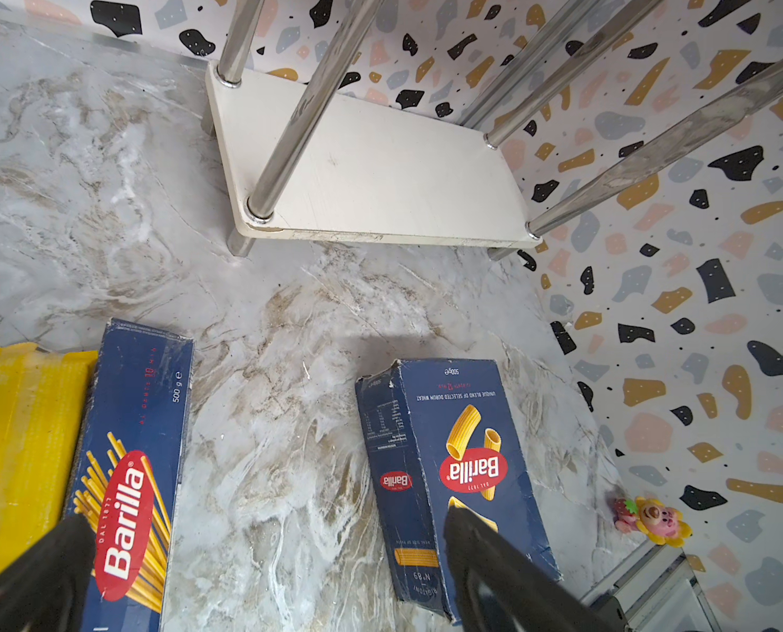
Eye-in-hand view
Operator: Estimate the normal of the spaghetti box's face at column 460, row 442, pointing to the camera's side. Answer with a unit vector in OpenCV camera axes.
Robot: x=0.64, y=-0.34, z=-0.69
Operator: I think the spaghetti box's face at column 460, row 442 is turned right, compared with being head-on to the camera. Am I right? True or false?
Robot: true
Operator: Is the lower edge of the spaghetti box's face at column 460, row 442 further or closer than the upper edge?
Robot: closer
